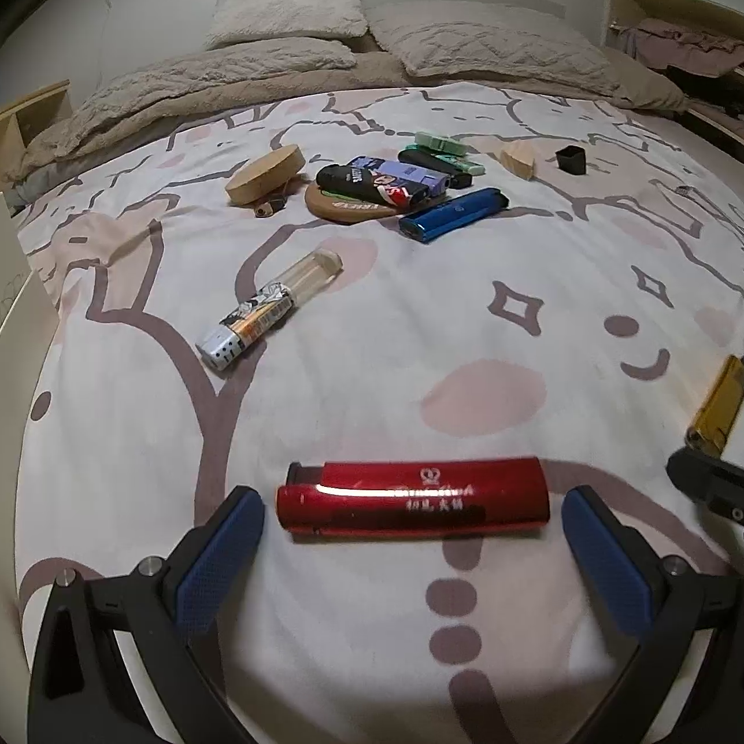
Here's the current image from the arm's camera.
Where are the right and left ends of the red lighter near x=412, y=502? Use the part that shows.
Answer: x=549, y=490 and x=275, y=502
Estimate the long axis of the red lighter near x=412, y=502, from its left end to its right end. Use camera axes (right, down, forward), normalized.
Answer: (0.99, -0.04, -0.09)
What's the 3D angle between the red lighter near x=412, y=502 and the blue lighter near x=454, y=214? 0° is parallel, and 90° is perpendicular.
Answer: 40°.
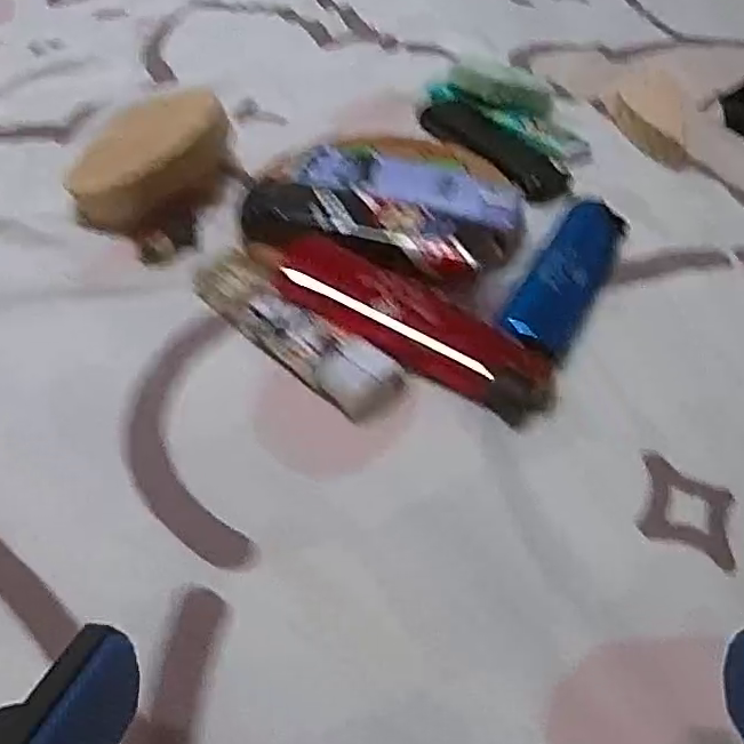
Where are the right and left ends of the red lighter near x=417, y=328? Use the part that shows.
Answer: x=548, y=404 and x=284, y=254
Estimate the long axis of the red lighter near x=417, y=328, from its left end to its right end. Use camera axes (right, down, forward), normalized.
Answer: (0.82, 0.49, -0.28)
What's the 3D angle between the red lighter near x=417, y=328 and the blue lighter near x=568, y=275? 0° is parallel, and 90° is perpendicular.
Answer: 85°.
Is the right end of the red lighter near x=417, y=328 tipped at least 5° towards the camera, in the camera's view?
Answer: Yes.
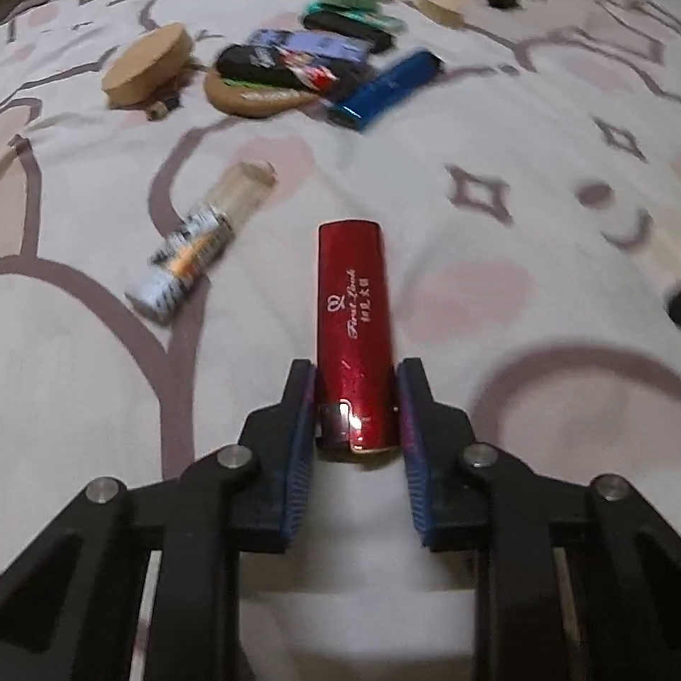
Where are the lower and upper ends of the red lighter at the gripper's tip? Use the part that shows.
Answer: x=359, y=456 and x=349, y=219
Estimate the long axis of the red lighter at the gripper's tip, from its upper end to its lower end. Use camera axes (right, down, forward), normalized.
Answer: (0.02, 0.91, -0.41)
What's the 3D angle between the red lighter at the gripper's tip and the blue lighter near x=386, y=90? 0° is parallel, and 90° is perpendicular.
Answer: 39°.
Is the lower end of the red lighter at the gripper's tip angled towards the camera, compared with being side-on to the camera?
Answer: Yes.
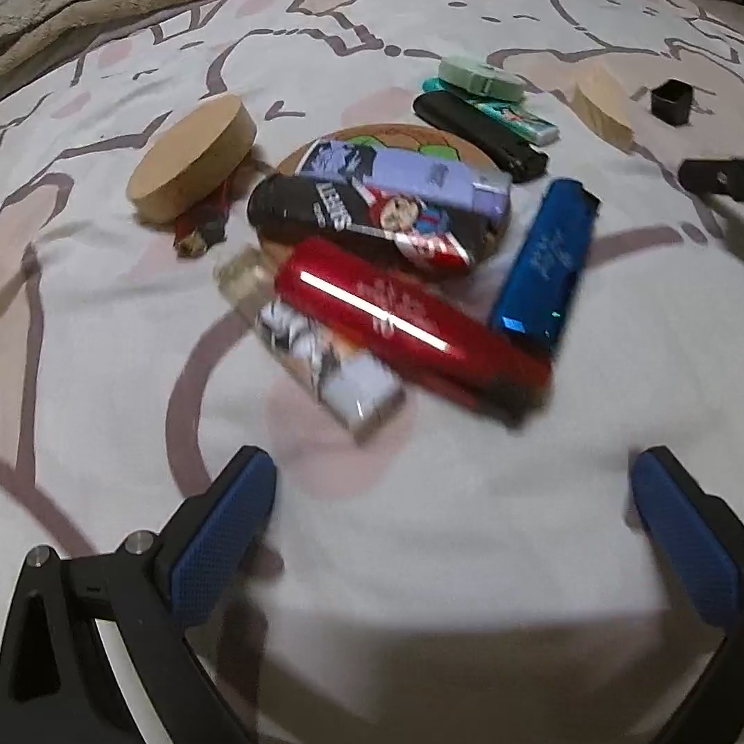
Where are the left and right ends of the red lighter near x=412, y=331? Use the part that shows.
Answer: x=287, y=256 and x=538, y=405
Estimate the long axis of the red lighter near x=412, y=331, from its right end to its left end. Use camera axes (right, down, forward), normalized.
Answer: (-0.84, -0.52, 0.18)
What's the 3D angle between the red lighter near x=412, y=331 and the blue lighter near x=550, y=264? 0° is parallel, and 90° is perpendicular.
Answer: 86°.
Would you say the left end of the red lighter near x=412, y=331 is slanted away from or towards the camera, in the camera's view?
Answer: Away from the camera.
